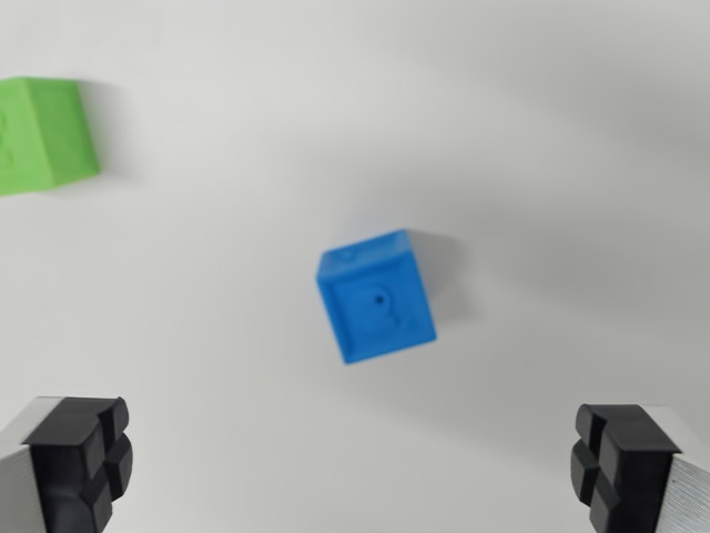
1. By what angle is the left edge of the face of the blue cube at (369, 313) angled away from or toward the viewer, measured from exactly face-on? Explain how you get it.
Normal (right, down, forward): (-0.05, 0.20, -0.98)
Result: 2° away
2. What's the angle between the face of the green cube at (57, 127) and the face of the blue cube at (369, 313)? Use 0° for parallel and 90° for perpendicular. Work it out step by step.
Normal (right, down, forward): (0.99, -0.14, -0.06)
Other normal: (-0.05, 0.20, -0.98)
Result: 89°
